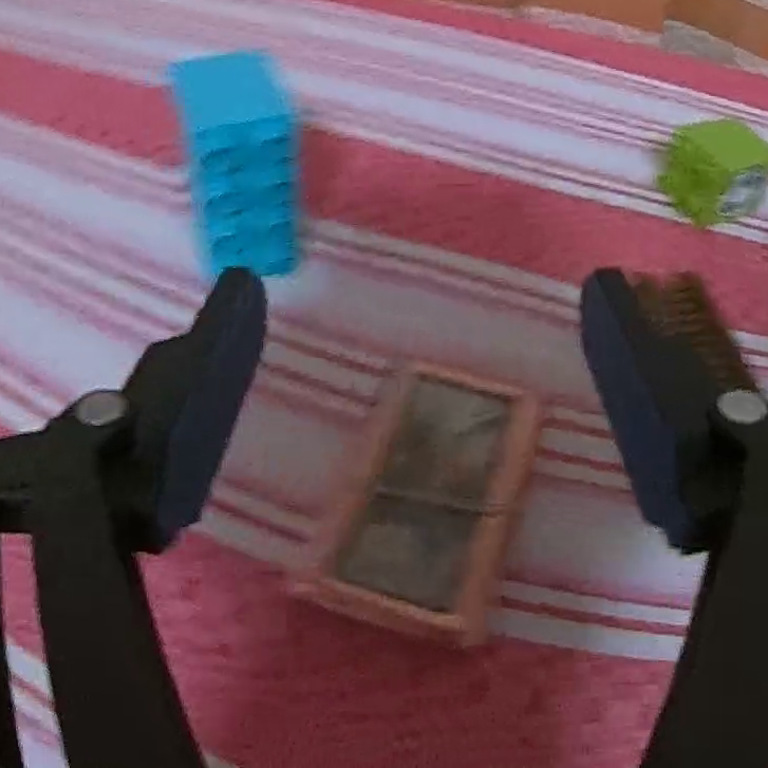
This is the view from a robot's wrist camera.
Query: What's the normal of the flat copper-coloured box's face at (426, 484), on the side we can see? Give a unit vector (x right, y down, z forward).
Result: (-0.02, -0.32, -0.95)
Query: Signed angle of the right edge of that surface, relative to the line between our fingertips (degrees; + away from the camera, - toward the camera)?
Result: 1
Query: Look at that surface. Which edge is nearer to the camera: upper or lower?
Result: lower
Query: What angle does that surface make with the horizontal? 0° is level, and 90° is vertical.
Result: 14 degrees
